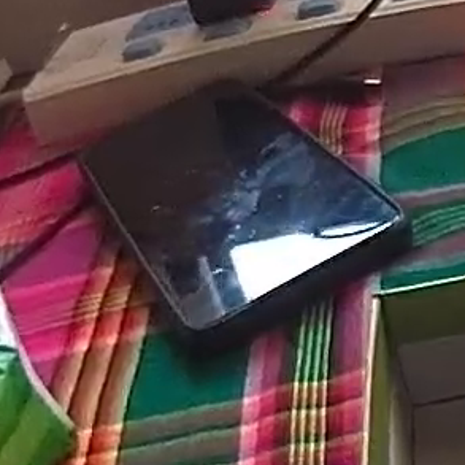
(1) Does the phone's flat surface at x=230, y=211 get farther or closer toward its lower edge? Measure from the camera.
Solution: closer
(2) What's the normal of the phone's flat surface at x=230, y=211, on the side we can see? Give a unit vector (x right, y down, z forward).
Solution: x=-0.31, y=-0.80, z=-0.51
